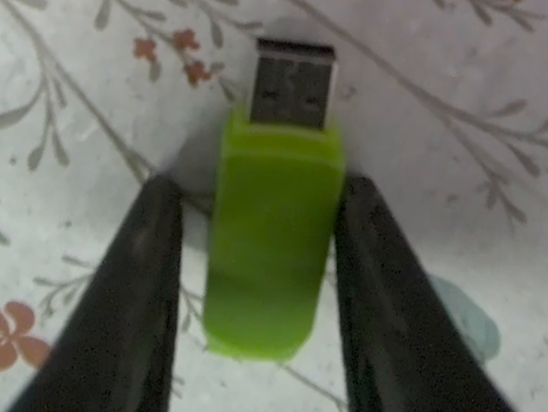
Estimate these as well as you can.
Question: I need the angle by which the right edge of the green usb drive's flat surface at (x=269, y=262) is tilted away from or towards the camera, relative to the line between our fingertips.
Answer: 0°.

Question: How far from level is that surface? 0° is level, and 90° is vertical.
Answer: 2°.

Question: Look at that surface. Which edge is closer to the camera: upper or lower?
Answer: Upper.

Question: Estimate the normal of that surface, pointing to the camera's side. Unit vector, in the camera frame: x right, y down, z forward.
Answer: (0.02, 0.71, -0.71)

